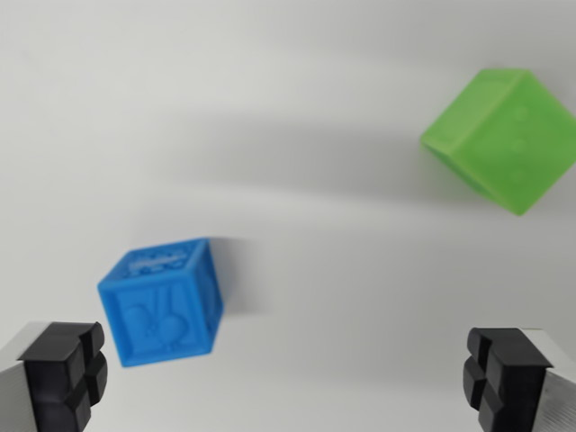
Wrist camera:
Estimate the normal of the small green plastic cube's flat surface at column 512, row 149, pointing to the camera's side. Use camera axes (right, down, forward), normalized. x=-0.03, y=0.25, z=-0.97
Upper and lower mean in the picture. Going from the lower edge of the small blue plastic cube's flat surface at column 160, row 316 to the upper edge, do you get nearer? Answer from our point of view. Yes.
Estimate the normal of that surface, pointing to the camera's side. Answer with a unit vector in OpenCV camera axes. x=-0.02, y=0.23, z=-0.97
